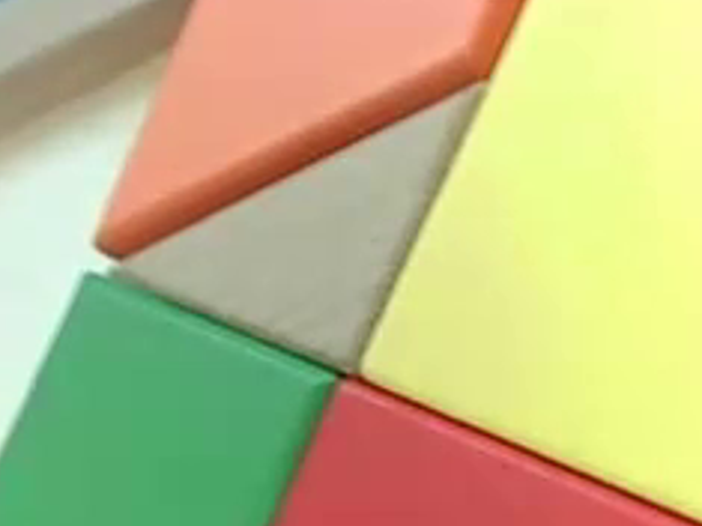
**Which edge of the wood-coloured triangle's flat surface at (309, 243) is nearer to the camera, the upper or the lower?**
the lower edge

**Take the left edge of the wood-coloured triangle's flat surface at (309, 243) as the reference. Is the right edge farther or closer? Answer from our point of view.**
closer

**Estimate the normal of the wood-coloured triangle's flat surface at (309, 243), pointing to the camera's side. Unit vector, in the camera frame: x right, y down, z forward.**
x=-0.53, y=-0.31, z=-0.79

